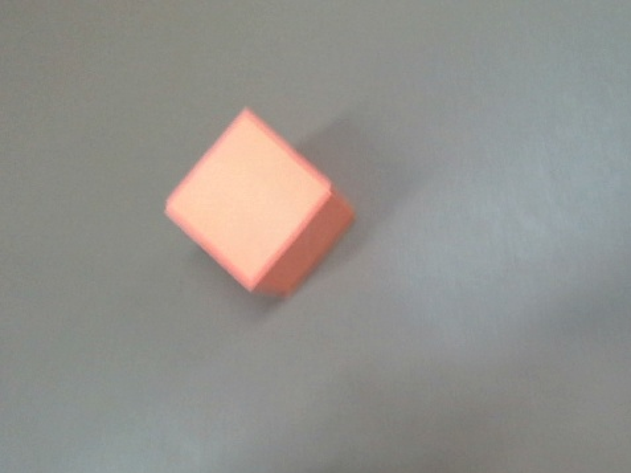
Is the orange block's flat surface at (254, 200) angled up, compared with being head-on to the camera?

yes

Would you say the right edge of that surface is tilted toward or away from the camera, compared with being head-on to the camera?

toward the camera

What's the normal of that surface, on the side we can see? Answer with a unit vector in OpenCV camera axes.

[-0.25, -0.09, -0.97]

